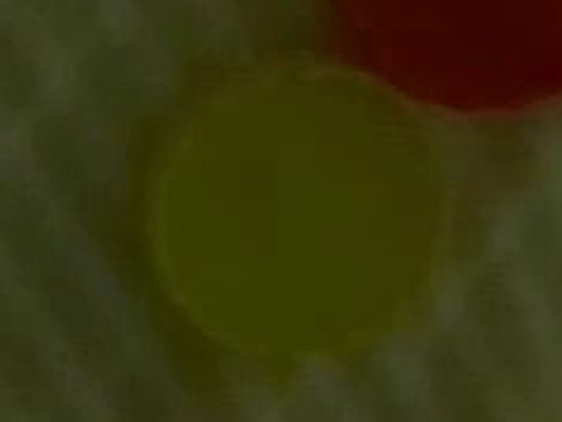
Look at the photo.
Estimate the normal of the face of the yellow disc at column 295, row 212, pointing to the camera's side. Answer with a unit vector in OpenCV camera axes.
(0.24, 0.40, -0.88)
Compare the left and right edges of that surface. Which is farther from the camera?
Right.
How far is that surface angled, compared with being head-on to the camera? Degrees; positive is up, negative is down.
-25
